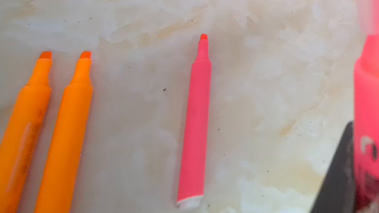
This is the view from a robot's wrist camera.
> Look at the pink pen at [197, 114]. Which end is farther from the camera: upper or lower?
the upper end
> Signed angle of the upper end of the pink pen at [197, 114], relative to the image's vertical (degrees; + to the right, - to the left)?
5
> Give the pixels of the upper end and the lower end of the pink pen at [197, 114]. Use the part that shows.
[204, 34] and [189, 209]
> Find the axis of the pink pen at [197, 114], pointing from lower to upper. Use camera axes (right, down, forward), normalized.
(-0.01, -0.96, 0.29)
